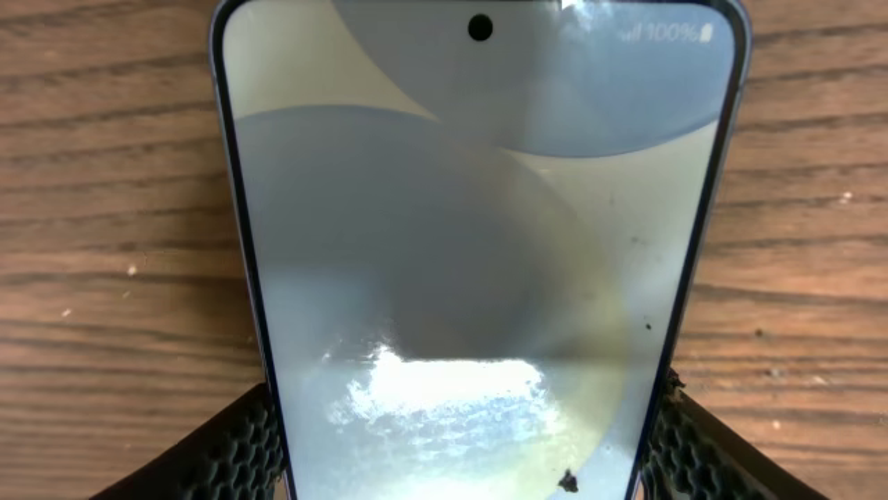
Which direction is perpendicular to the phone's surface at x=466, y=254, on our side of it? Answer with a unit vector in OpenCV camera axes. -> (-0.01, 0.38, -0.93)
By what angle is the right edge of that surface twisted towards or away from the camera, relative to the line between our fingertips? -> 0°
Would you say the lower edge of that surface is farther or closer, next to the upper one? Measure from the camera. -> farther
